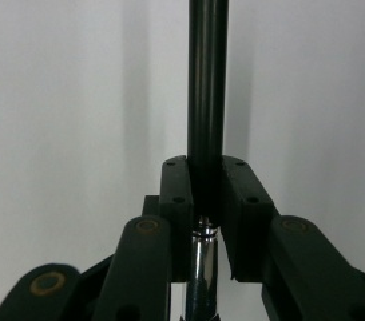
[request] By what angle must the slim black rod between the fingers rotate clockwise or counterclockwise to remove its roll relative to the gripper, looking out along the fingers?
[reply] Turn it 1° clockwise.
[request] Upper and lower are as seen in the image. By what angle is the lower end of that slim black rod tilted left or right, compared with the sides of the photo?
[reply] 0°.
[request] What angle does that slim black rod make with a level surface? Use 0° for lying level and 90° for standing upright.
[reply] 7°.
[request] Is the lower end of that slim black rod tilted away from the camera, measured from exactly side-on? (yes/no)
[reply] Yes.
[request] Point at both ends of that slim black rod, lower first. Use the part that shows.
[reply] (205, 222) and (206, 0)
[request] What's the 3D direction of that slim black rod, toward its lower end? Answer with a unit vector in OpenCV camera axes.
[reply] (0.02, 0.96, 0.29)
